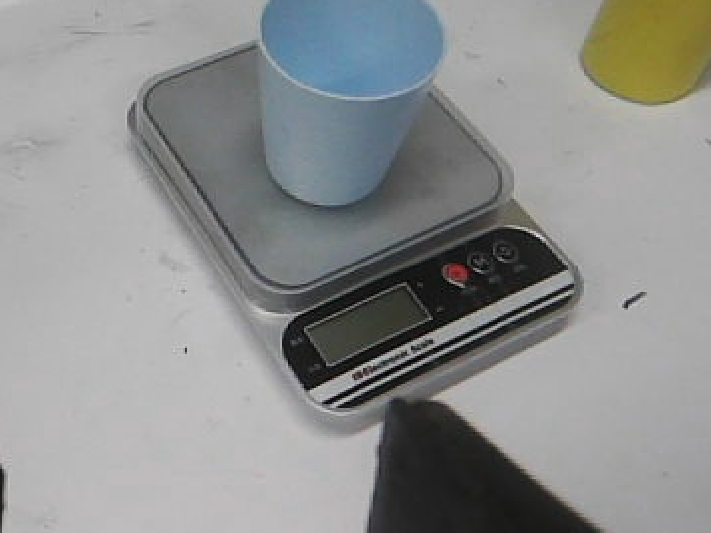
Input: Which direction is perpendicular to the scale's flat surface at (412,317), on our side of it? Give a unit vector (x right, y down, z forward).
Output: [0.21, -0.49, -0.84]
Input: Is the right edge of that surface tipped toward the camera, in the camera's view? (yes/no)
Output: no
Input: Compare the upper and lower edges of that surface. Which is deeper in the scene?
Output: upper
